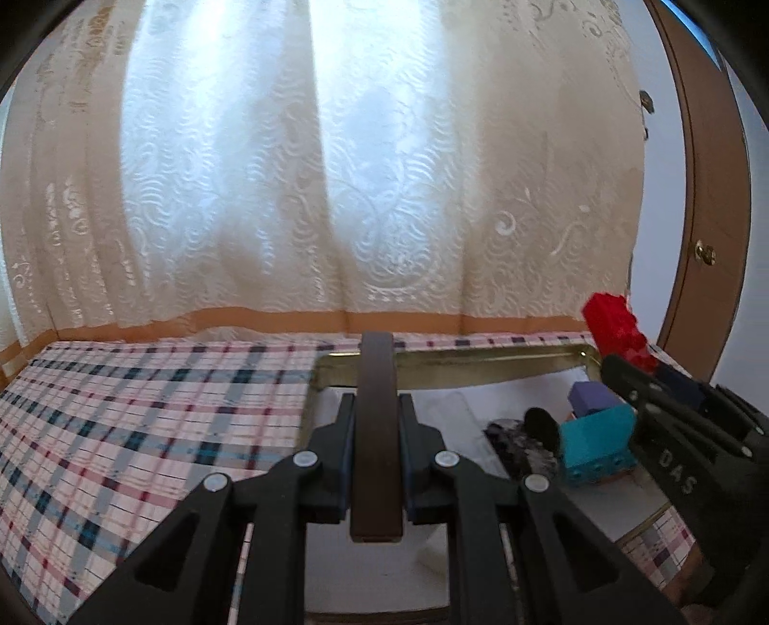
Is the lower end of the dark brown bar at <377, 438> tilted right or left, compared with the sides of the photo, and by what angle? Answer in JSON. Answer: {"direction": "none", "degrees": 0}
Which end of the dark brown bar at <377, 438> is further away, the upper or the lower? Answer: upper
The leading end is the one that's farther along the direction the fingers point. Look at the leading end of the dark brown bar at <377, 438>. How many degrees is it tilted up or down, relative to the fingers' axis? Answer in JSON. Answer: {"direction": "up", "degrees": 24}
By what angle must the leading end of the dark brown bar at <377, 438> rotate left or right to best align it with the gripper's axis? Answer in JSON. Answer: {"turn": "left", "degrees": 1}
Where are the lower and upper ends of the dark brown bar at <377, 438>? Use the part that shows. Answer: <376, 542> and <378, 332>
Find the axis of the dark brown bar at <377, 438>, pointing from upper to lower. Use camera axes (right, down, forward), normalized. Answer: (0.01, 0.59, -0.81)
